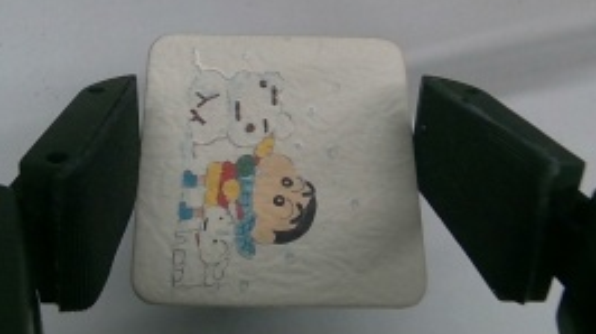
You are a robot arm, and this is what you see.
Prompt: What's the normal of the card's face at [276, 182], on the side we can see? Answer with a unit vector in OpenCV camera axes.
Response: (0.15, -0.24, -0.96)

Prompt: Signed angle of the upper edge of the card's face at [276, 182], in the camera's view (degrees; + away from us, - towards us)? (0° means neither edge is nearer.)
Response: 12

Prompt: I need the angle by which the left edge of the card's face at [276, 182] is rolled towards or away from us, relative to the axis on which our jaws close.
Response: Towards by 3°.

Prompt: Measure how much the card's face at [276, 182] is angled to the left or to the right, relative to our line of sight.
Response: Right by 6°.

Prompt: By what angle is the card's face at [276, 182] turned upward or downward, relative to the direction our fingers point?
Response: Up by 38°.

